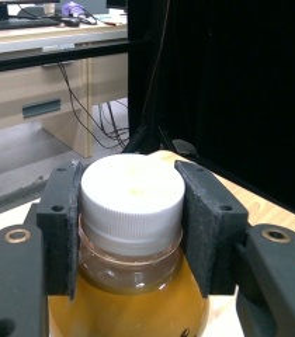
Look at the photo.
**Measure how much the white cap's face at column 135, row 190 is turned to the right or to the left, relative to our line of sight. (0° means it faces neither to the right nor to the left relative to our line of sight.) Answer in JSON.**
{"direction": "right", "degrees": 8}

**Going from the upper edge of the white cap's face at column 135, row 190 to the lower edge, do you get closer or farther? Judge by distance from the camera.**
closer

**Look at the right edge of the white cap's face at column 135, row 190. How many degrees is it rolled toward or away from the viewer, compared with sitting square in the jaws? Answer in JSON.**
{"direction": "away", "degrees": 1}

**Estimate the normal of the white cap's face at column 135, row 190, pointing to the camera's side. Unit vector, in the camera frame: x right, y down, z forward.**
x=0.10, y=-0.84, z=-0.53

